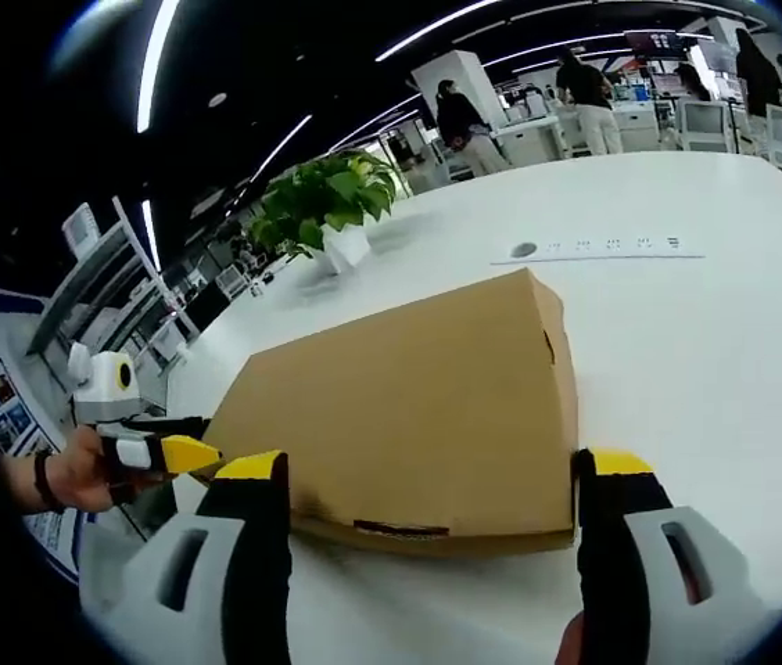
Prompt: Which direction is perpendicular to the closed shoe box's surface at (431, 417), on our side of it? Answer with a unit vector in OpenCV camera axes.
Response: x=-0.49, y=-0.72, z=-0.50

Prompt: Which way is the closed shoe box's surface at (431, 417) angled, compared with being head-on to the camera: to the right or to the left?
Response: To the left

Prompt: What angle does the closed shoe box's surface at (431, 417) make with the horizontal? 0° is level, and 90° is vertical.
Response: 0°

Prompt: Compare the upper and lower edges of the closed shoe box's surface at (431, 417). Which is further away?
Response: The upper edge

